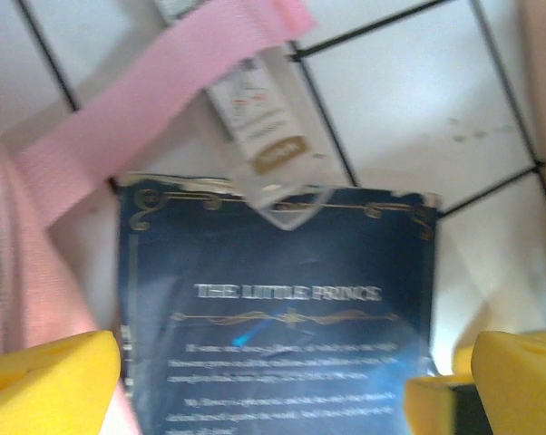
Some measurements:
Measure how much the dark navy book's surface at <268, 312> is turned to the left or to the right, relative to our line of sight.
8 degrees to the right
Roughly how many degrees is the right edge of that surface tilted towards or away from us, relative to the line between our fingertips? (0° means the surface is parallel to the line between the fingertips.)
11 degrees away from us
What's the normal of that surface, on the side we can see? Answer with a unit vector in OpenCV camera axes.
(0.14, 0.01, -0.99)
